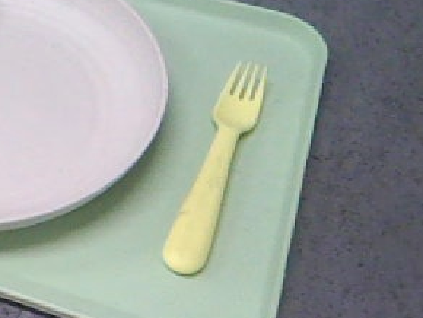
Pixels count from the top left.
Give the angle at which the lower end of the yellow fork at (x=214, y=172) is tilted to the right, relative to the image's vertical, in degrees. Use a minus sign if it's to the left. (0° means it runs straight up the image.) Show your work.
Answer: Ends: lower (x=176, y=272); upper (x=255, y=64)
Result: -21
